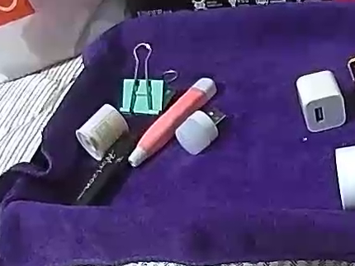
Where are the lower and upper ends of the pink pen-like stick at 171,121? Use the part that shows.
130,163 and 212,81
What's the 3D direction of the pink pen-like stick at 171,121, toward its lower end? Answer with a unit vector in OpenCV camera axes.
(-0.67, 0.66, -0.34)
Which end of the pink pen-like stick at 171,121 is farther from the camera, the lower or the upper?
upper
